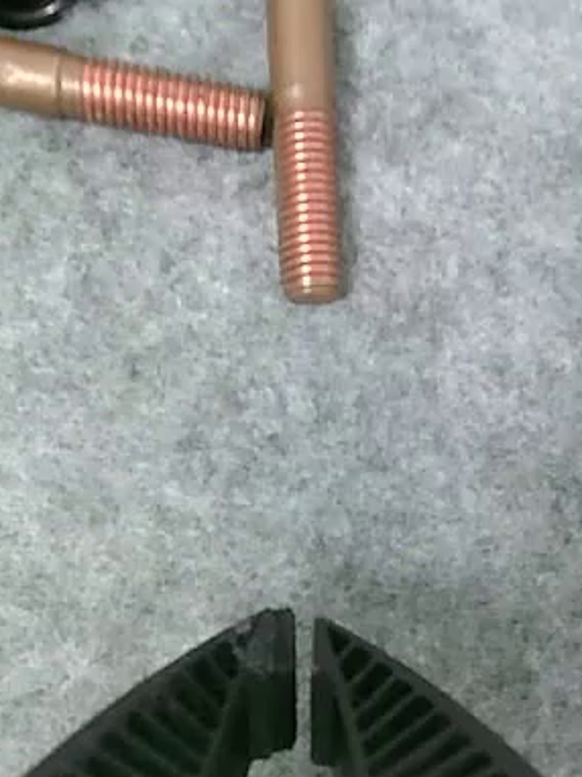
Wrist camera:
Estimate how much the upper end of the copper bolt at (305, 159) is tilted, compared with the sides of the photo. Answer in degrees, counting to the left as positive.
2

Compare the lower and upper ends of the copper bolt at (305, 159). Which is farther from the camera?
upper

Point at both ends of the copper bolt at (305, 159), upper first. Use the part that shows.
(298, 0) and (311, 302)

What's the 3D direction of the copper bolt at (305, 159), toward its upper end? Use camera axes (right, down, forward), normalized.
(-0.03, -0.99, 0.13)

